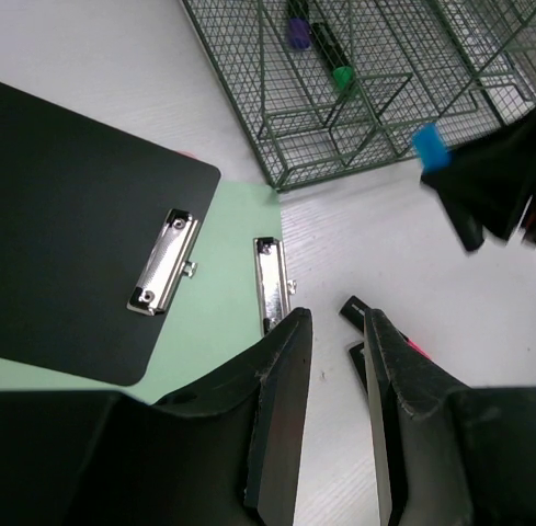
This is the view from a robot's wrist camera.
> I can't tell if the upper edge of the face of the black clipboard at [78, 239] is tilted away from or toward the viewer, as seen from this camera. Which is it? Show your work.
Normal (right, down, forward): [0.23, -0.35, -0.91]
Result: away
